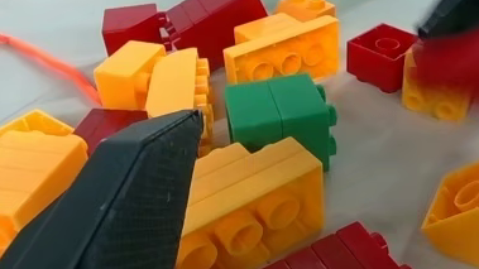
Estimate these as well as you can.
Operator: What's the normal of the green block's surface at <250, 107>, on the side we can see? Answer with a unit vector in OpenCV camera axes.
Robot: (-0.13, -0.80, -0.59)
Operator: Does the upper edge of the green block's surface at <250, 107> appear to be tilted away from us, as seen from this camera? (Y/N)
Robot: Y
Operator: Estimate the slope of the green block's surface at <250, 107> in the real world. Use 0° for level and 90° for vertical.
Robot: 2°
